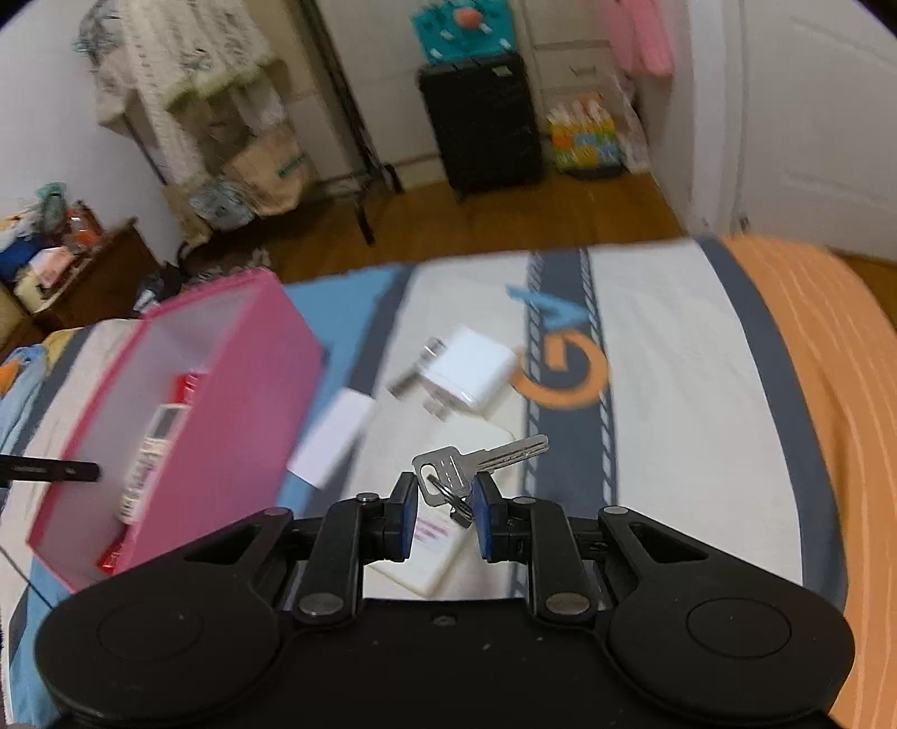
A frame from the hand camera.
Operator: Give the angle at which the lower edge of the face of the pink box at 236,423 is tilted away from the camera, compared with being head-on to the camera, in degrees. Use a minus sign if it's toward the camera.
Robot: -2
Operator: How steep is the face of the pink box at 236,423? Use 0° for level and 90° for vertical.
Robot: 86 deg
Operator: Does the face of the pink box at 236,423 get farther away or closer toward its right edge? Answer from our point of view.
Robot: farther away
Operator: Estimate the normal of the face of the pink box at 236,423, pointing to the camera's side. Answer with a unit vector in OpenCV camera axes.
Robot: (0.94, -0.10, -0.34)
